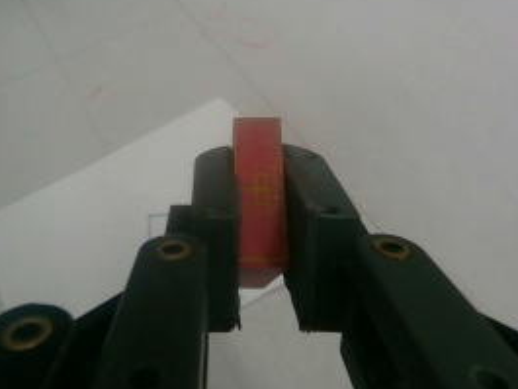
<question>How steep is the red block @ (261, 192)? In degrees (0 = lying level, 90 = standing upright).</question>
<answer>3 degrees</answer>
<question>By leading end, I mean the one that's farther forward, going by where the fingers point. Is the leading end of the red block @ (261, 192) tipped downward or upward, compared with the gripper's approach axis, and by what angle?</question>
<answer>43 degrees upward</answer>
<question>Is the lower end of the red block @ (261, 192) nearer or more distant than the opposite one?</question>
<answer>Nearer</answer>
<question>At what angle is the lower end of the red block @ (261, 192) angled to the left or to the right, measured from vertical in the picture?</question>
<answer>4 degrees to the right</answer>
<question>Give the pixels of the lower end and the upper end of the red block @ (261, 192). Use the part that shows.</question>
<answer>(268, 271) and (255, 116)</answer>
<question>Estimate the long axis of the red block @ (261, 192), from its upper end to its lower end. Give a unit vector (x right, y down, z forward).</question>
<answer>x=0.06, y=0.91, z=-0.41</answer>
